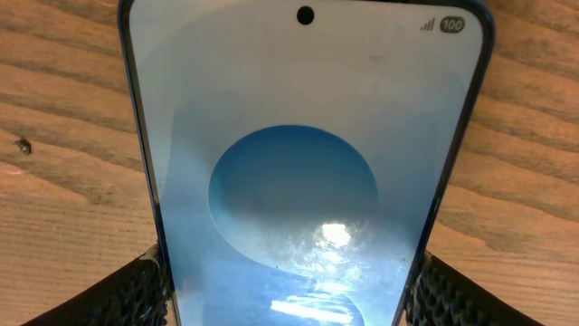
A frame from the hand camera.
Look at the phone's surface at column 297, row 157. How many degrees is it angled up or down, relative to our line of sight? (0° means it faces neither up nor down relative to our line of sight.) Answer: 26° down
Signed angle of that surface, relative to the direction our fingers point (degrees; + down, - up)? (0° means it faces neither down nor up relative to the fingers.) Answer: 1
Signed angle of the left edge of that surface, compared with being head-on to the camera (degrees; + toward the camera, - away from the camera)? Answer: -1
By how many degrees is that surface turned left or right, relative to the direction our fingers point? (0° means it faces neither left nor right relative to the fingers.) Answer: 2° left
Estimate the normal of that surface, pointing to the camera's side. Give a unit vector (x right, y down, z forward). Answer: x=-0.05, y=0.45, z=-0.89
